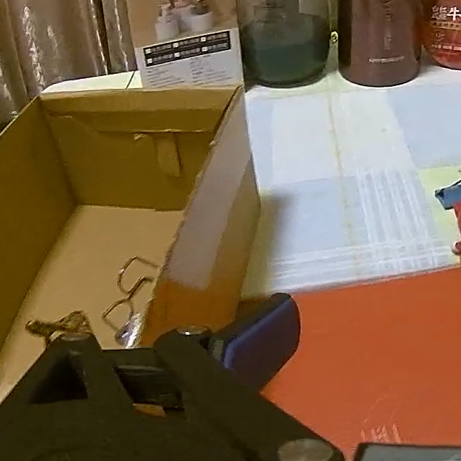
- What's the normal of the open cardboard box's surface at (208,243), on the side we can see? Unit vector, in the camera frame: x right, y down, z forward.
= (0.96, 0.01, -0.27)
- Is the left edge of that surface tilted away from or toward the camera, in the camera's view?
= Toward.
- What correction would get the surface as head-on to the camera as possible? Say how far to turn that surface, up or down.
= Turn it up by 3 degrees.
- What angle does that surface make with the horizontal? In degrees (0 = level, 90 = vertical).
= 89 degrees.
